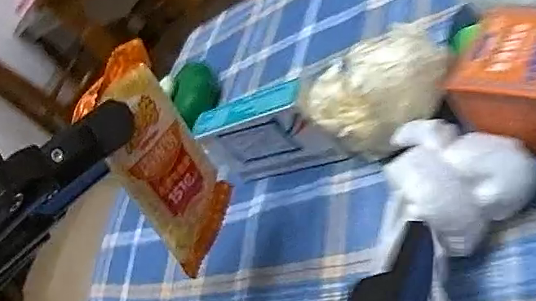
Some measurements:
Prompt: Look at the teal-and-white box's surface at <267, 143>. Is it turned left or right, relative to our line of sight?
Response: left

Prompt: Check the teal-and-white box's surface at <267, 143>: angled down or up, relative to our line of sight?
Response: down

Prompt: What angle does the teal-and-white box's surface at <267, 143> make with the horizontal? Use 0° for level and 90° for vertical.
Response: 89°

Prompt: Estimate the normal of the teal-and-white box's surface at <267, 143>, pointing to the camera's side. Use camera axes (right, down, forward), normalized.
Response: (-0.31, 0.82, -0.48)

